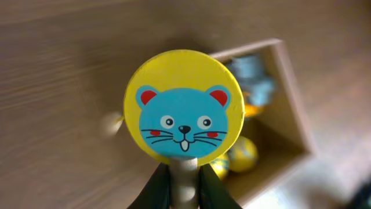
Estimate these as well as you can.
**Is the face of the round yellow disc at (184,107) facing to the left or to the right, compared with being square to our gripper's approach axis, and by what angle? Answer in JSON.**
{"direction": "left", "degrees": 5}

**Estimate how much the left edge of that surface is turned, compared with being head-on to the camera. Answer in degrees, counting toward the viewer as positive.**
-6

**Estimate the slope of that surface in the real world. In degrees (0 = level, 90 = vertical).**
31 deg

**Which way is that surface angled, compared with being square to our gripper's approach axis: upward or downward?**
up

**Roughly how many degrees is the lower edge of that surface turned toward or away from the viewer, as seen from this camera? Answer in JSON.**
{"direction": "away", "degrees": 10}

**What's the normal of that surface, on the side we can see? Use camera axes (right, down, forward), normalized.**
[-0.09, 0.15, -0.98]

